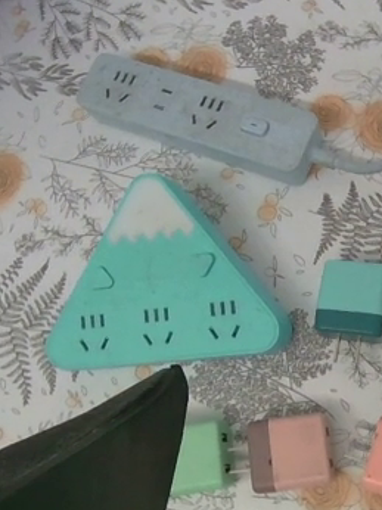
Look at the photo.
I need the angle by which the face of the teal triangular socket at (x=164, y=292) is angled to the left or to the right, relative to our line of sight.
left by 26 degrees
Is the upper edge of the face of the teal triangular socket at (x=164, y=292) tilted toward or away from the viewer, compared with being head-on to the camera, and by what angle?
away by 3 degrees
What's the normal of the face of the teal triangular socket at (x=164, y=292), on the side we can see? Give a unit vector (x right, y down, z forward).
(-0.39, -0.11, -0.91)
